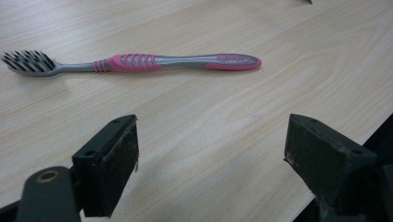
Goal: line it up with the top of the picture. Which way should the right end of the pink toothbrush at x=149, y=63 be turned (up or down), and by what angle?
turn it 2° down
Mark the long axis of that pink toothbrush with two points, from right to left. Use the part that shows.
x=261, y=60 and x=4, y=68
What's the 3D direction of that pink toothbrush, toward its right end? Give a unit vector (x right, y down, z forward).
(0.99, -0.05, 0.09)
